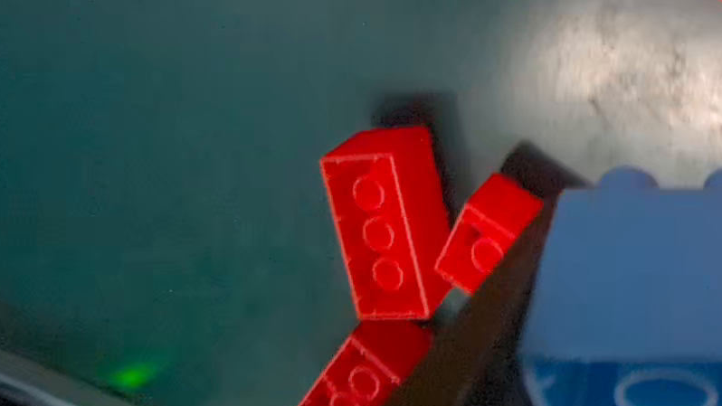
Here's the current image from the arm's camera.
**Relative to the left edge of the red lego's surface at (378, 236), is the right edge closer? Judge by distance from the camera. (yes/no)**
Yes.

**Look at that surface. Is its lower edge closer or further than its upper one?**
Further.

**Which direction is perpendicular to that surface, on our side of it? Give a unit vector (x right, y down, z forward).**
x=-0.53, y=0.51, z=-0.68

